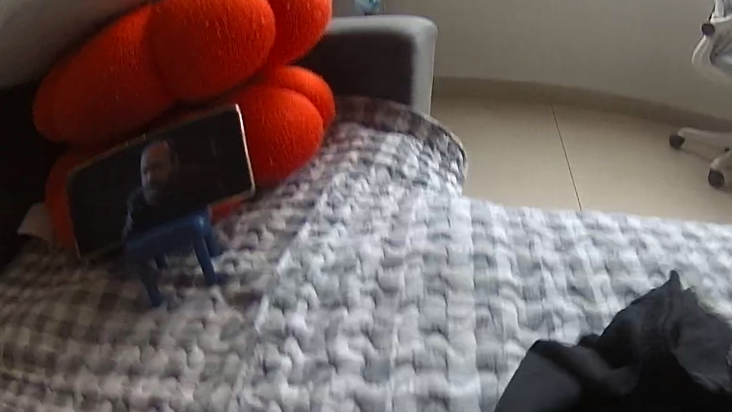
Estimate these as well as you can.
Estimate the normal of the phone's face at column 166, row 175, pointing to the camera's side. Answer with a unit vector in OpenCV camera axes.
(0.14, -0.10, -0.99)
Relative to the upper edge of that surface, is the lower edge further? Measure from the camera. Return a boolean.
False
